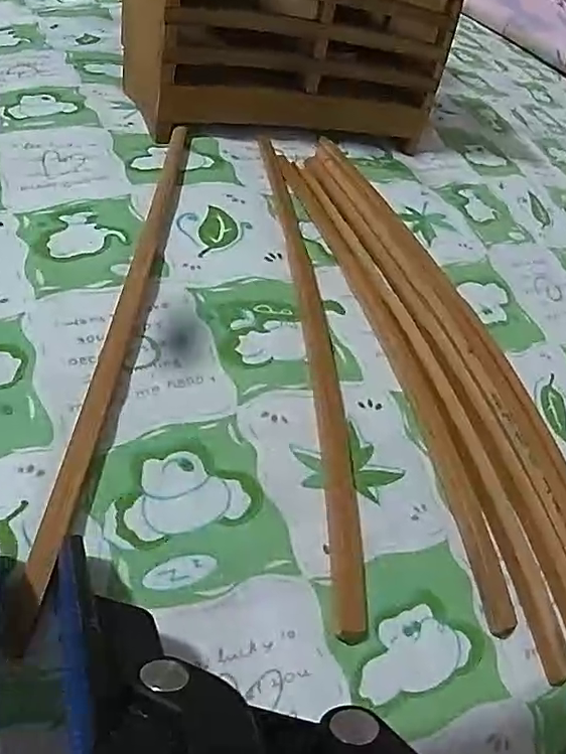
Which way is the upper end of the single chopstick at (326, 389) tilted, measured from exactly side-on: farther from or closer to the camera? Farther from the camera.
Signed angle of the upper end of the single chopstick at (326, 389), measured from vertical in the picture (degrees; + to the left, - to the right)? 10
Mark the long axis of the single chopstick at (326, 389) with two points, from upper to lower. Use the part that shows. (265, 141) and (353, 644)
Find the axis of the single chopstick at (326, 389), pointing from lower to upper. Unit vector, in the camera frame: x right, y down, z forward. [-0.10, -0.78, 0.62]
